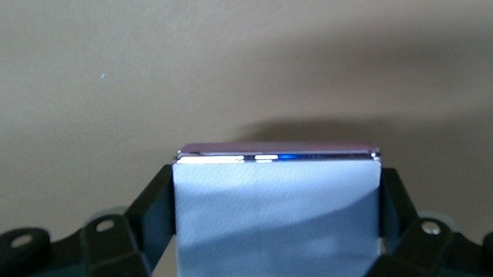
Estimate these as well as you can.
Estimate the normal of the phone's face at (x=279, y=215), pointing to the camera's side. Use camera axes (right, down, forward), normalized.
[-0.13, 0.28, -0.95]
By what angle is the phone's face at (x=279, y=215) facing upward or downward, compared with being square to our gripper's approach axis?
4° up
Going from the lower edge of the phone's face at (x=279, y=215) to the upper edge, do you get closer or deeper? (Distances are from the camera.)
Closer
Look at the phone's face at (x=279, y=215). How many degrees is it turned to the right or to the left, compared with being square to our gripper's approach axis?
1° right
